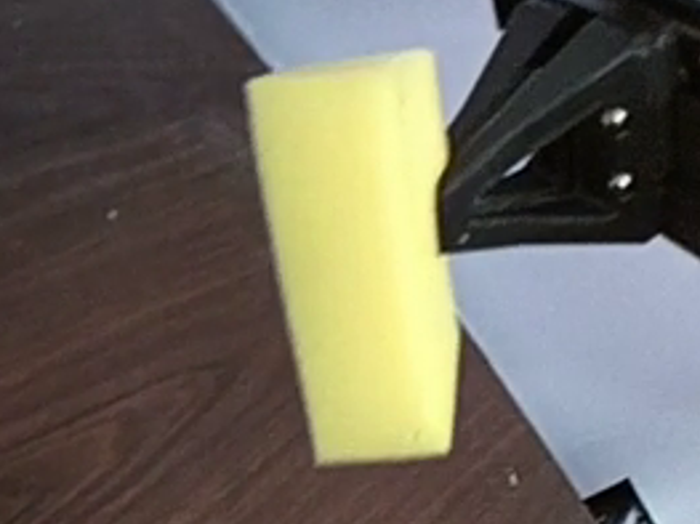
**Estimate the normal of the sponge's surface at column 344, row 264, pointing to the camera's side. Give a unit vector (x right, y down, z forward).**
(-0.11, 0.23, -0.97)

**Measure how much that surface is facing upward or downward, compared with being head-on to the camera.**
downward by 14 degrees

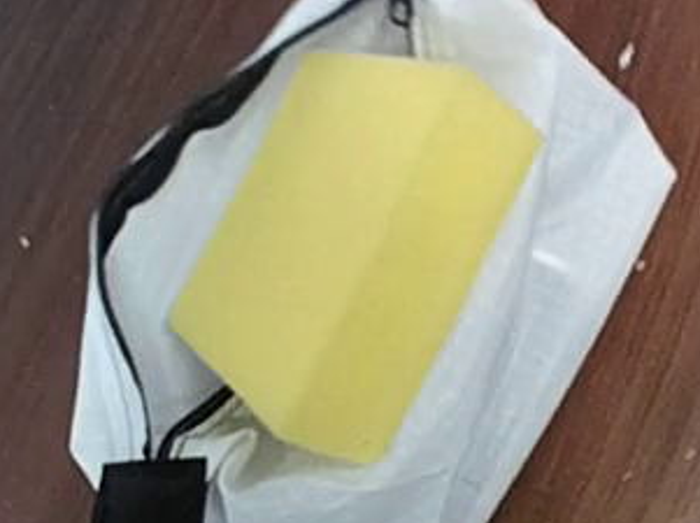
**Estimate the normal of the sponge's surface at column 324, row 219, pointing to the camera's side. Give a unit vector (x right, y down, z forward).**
(-0.69, -0.33, -0.64)

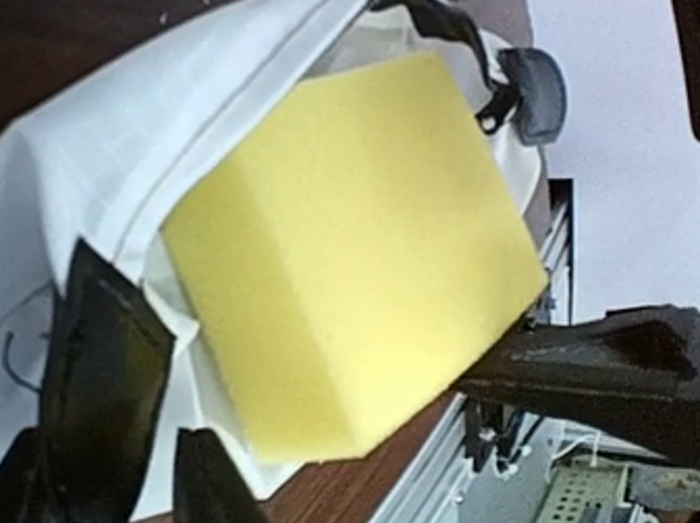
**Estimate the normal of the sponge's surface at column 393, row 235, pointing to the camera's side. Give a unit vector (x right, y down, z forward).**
(0.71, -0.22, -0.67)

